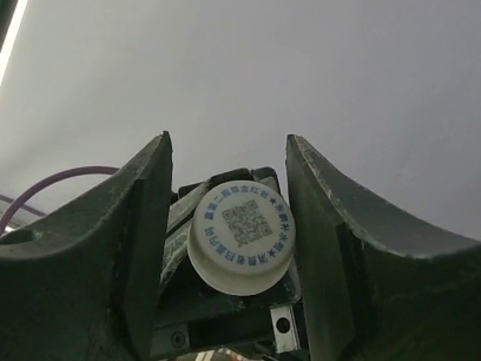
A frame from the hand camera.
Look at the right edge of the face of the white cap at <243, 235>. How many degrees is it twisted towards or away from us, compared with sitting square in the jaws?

away by 1 degree

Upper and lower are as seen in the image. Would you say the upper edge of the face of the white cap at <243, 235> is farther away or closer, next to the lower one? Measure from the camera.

farther away

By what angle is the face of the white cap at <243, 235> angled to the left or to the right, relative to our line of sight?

right by 2 degrees

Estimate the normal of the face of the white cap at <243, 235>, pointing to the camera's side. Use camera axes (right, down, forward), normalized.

x=0.03, y=-0.55, z=-0.83

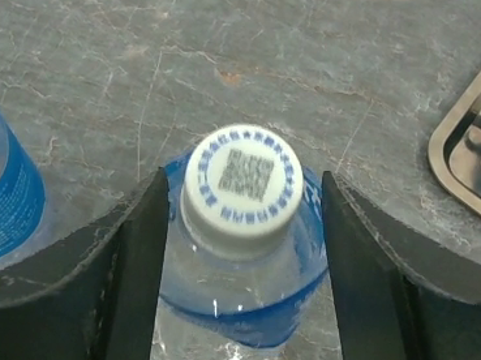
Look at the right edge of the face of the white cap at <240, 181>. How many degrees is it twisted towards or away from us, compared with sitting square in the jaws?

away by 6 degrees

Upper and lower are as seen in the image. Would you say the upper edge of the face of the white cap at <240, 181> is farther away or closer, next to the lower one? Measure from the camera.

farther away

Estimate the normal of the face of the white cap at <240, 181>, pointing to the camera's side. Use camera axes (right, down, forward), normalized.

x=0.08, y=-0.28, z=-0.96

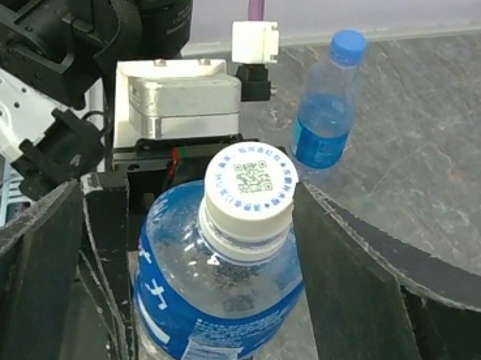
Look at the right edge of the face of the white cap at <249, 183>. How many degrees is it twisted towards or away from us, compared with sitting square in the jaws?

towards by 1 degree

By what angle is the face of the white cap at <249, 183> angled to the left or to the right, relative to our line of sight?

right by 4 degrees

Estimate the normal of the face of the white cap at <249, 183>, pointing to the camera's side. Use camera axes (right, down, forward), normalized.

x=0.05, y=-0.51, z=-0.86

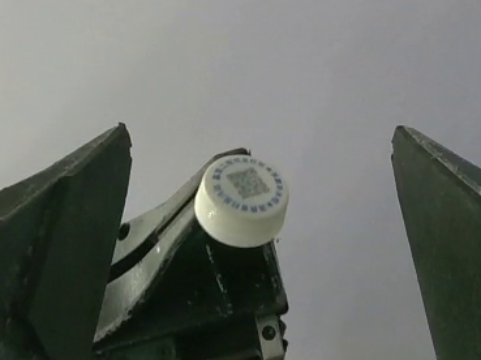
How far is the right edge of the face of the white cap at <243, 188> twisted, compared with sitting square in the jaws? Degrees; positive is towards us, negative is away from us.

-9

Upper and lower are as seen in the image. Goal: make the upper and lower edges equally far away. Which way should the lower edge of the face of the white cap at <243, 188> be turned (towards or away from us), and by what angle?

turn it away from us by 45 degrees

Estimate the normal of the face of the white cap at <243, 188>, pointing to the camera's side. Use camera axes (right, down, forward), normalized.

x=0.12, y=-0.71, z=-0.70

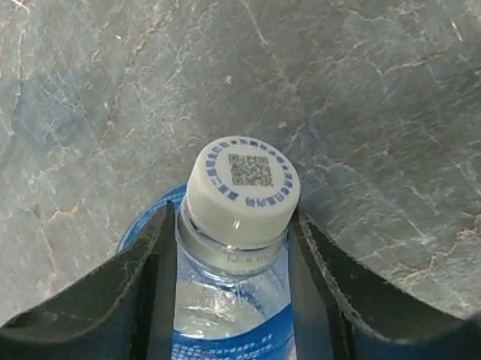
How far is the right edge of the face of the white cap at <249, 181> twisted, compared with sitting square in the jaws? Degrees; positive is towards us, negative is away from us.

-14

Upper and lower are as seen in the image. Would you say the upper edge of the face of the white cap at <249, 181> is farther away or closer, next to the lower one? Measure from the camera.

farther away

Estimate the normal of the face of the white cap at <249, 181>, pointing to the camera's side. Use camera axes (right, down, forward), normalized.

x=0.24, y=-0.66, z=-0.71

